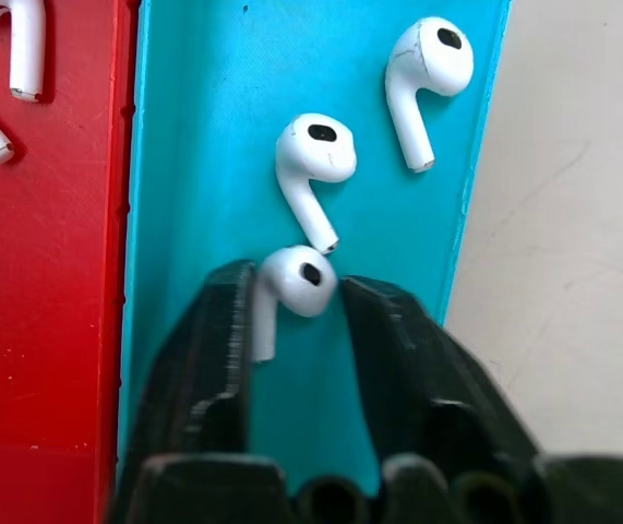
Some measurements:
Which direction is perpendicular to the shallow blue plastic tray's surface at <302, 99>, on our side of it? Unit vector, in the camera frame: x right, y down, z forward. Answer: (0.14, 0.08, -0.99)
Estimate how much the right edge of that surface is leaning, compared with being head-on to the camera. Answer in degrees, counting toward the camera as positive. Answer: -7
